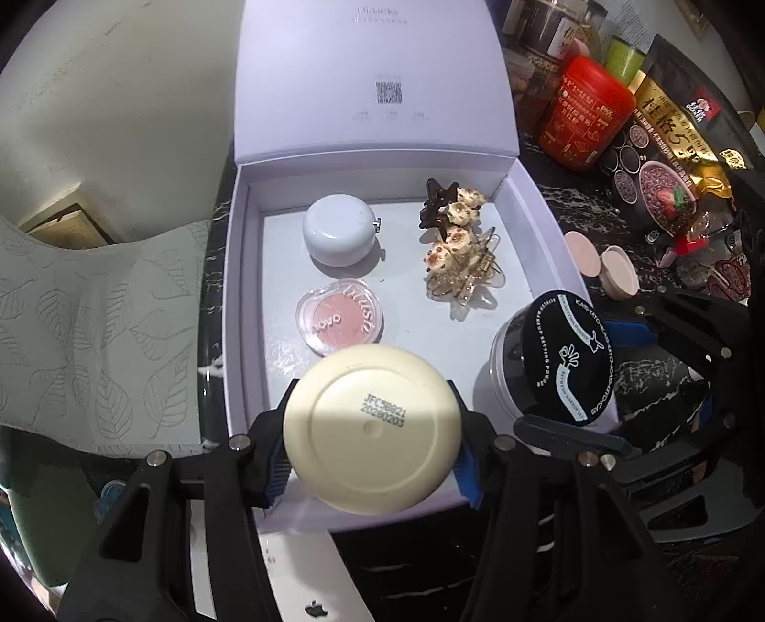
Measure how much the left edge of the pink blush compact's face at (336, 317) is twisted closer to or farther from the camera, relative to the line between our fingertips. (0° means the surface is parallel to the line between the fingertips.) 0 degrees.
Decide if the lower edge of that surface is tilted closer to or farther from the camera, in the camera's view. Closer to the camera.
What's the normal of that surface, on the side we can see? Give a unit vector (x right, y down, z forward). x=0.04, y=-0.42, z=-0.91
